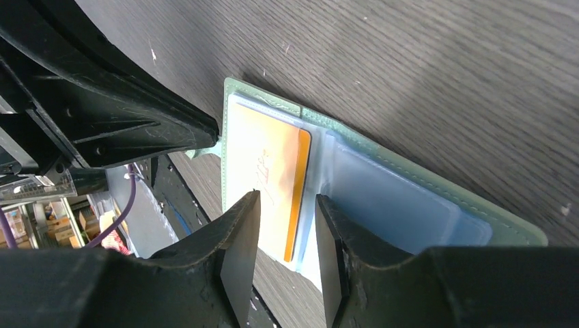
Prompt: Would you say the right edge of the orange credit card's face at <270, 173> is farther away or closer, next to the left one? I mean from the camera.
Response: Closer

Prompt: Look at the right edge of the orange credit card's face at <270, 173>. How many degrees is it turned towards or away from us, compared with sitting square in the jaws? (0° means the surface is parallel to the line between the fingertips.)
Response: 39° towards us

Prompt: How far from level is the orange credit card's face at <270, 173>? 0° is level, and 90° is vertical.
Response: 8°

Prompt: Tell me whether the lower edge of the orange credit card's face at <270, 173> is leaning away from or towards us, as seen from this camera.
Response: Away from us

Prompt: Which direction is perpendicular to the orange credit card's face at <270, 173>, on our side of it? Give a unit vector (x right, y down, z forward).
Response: [-0.64, 0.28, -0.71]

